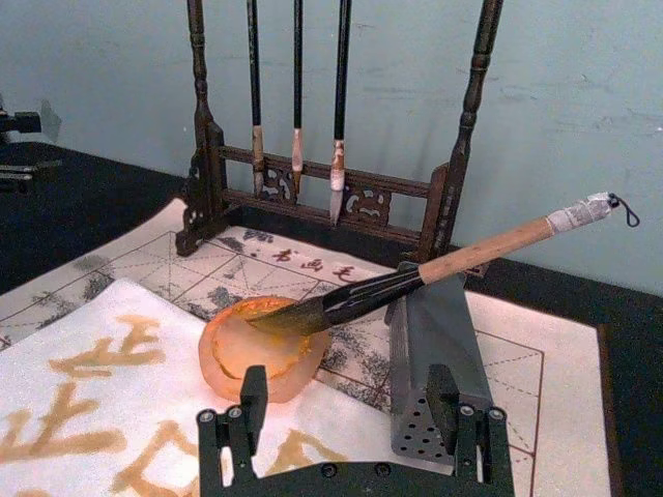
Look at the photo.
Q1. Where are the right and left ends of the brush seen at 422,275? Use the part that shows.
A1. 618,200 and 255,338

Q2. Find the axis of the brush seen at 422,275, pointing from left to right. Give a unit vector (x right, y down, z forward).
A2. (0.85, -0.38, -0.36)

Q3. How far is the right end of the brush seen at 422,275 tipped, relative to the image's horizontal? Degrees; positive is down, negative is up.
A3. -21

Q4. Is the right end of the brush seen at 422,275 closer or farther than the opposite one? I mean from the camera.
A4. Closer

